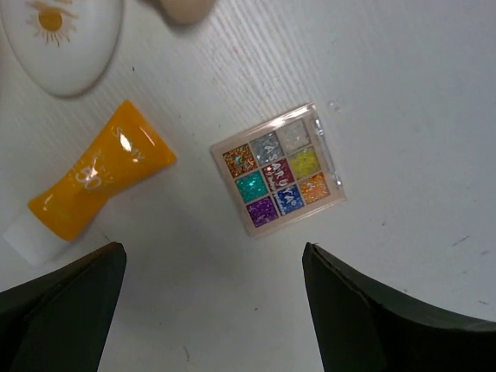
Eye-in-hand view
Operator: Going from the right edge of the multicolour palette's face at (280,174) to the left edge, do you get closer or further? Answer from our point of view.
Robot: Closer.
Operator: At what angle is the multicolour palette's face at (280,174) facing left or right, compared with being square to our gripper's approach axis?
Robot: 5° right.
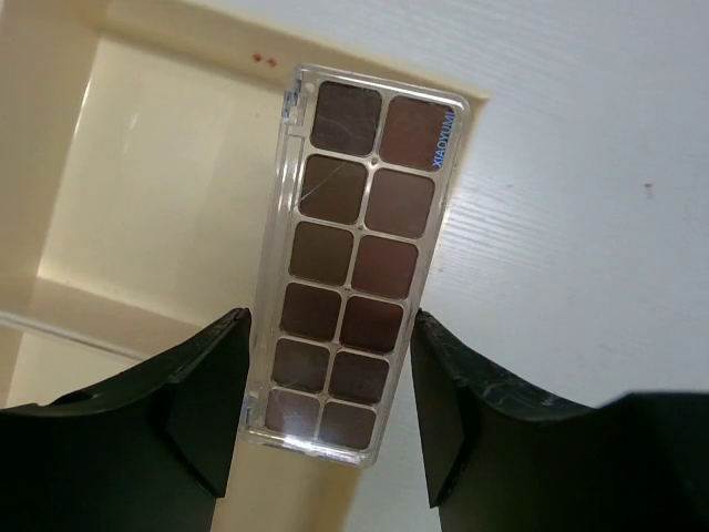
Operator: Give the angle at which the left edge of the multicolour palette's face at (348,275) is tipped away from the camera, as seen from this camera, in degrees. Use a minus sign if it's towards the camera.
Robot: 4
